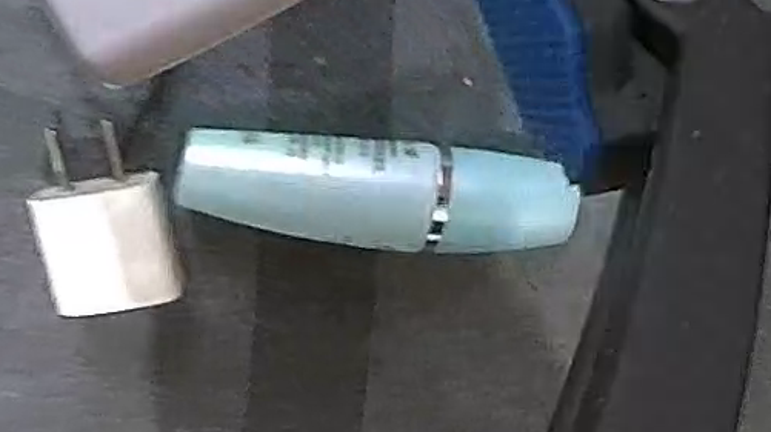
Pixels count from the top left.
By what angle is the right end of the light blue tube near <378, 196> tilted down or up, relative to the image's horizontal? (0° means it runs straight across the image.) 6° down.
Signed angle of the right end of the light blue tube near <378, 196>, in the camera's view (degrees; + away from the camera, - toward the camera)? 6
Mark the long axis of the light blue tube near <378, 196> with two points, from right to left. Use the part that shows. <579, 207> and <178, 167>
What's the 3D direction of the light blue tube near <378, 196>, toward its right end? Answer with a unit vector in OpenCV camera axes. [0.99, 0.13, 0.11]
